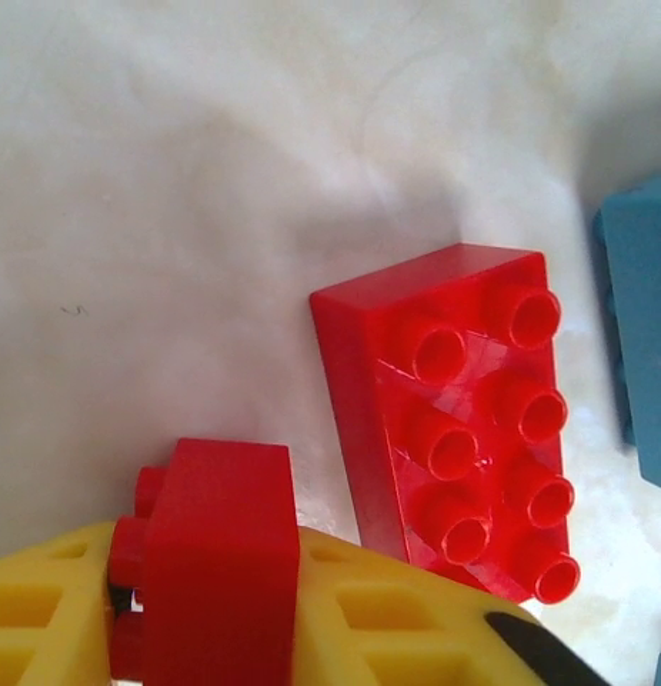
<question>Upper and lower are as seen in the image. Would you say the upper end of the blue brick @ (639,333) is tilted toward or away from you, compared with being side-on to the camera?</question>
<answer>toward</answer>
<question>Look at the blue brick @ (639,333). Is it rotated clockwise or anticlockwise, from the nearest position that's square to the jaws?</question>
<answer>anticlockwise</answer>
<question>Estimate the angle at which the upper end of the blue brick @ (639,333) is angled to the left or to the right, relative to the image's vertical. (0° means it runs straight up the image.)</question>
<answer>left by 4°</answer>
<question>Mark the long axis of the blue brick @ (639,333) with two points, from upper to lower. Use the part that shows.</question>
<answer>(628,183) and (651,485)</answer>
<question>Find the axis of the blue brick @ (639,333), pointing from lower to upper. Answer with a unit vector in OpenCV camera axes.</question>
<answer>(-0.26, -0.87, -0.42)</answer>
